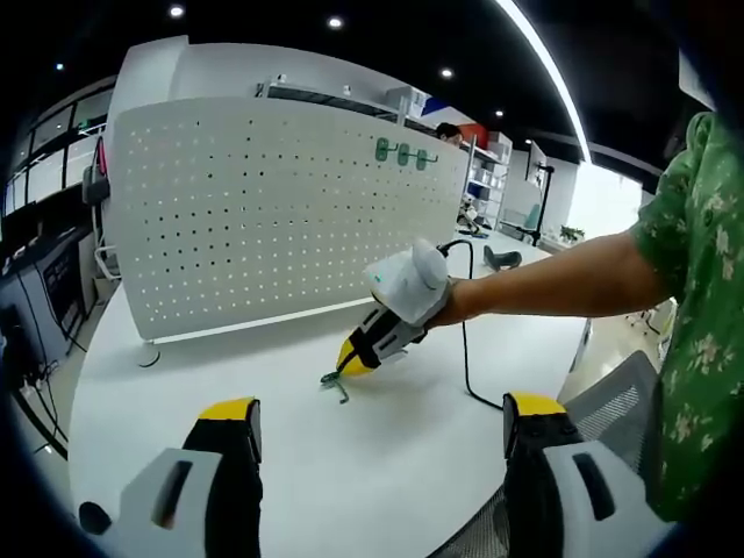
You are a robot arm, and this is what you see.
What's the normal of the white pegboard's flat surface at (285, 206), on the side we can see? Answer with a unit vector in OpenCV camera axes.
x=0.56, y=0.41, z=-0.72

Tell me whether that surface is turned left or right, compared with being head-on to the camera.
Right.

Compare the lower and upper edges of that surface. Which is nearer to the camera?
Upper.

